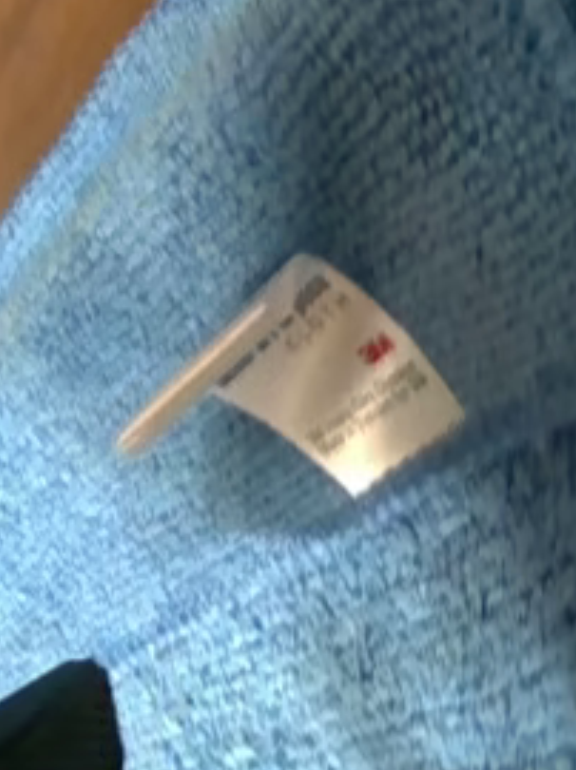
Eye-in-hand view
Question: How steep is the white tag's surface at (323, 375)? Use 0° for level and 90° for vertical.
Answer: 6 degrees

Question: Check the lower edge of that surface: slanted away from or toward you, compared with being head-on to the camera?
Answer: away

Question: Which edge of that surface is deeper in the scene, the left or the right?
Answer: left

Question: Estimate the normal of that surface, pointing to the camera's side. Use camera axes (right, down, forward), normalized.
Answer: x=-0.60, y=0.25, z=-0.76

